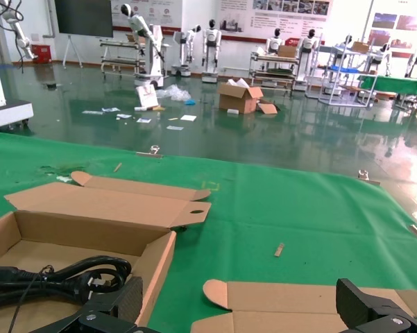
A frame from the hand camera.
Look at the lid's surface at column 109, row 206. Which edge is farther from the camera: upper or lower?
Upper
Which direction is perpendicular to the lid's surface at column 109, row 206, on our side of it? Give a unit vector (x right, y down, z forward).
[0.12, -0.99, -0.10]
